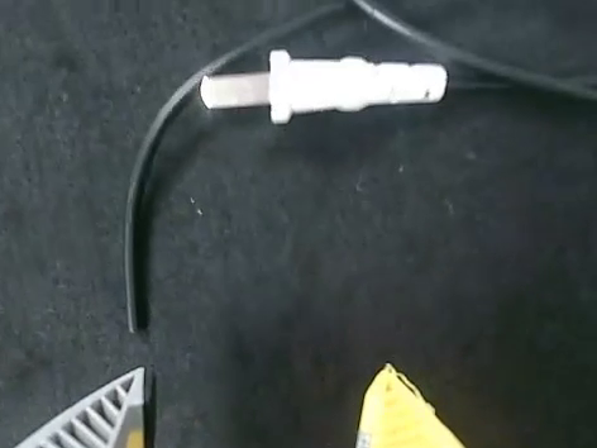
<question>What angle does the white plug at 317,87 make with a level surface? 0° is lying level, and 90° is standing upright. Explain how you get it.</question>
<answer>Ends: left 200,92; right 447,81
Axis, right to left (right, down, forward): x=-1.00, y=-0.03, z=0.03
Up: x=-0.10, y=-0.22, z=-0.97
Result: 4°</answer>
